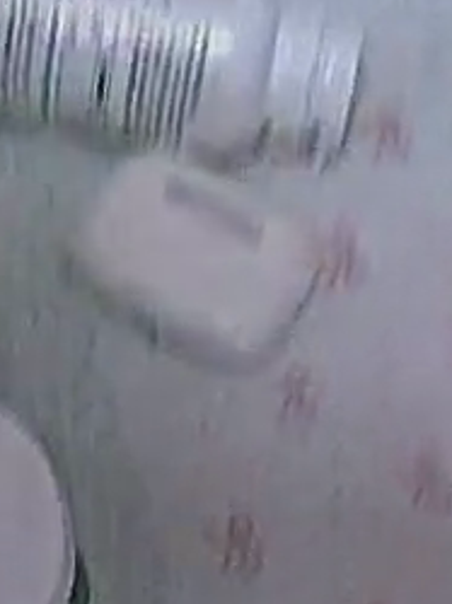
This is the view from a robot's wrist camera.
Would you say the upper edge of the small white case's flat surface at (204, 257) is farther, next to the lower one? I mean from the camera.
Yep
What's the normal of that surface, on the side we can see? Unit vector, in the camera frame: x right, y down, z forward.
x=0.05, y=-0.39, z=-0.92
